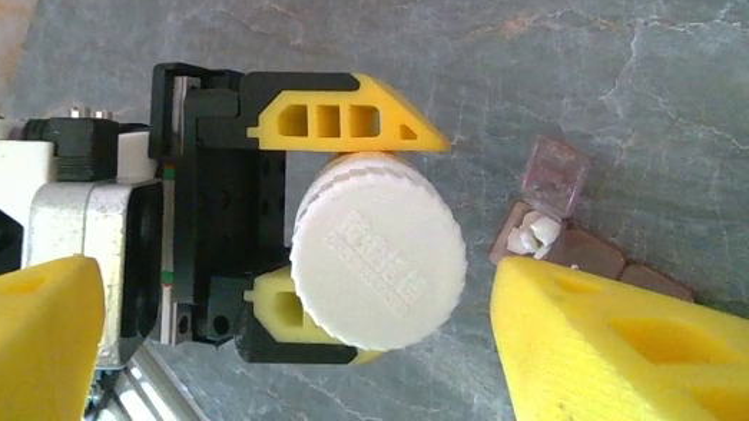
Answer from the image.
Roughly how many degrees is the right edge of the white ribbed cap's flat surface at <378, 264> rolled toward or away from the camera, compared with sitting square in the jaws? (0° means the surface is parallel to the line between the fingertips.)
Toward by 5°
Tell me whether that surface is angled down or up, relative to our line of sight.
Down
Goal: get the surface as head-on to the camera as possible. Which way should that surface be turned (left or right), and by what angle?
Turn it left by 3°
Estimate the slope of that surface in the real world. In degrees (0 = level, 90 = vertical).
33°
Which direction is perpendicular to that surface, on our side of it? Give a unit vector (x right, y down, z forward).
[0.04, 0.17, -0.98]
